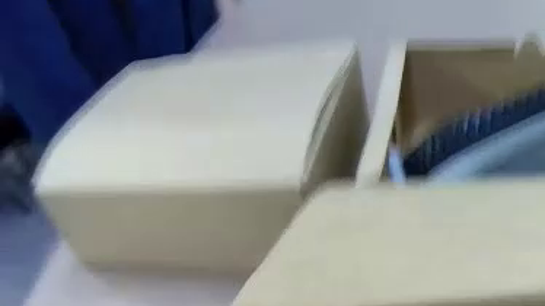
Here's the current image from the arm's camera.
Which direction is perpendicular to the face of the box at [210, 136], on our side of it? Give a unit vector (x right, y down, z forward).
[-0.26, -0.77, -0.59]
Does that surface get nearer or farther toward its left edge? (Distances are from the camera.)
Farther
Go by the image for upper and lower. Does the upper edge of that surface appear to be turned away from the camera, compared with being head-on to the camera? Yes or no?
Yes
